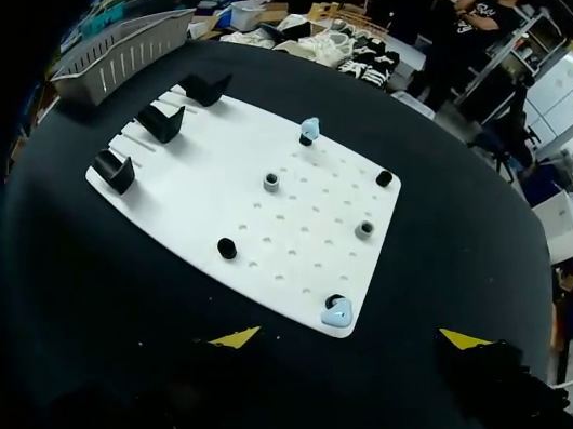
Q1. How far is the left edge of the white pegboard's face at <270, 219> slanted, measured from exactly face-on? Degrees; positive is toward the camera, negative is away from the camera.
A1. 3

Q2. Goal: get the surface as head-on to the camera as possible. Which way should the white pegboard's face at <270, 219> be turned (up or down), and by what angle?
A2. turn it down by 26°

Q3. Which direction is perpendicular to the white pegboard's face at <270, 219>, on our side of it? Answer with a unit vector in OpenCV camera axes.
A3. (0.10, -0.45, -0.88)

